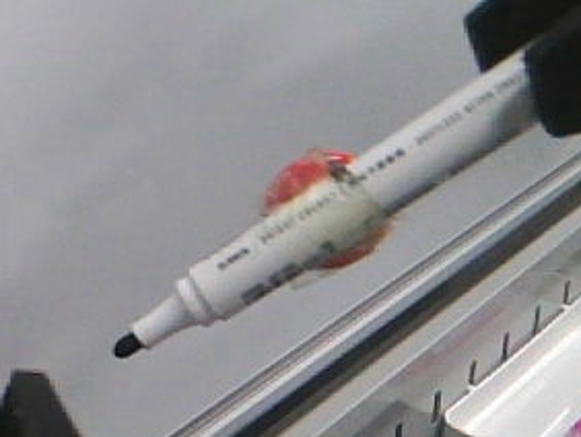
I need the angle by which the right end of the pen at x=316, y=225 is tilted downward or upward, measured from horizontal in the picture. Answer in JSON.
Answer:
{"direction": "up", "degrees": 33}
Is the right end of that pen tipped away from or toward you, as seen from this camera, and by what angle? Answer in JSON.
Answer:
{"direction": "toward", "degrees": 1}
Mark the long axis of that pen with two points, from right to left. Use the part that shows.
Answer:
x=541, y=81 and x=115, y=354
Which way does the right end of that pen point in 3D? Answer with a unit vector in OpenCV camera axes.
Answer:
(0.82, -0.56, -0.03)
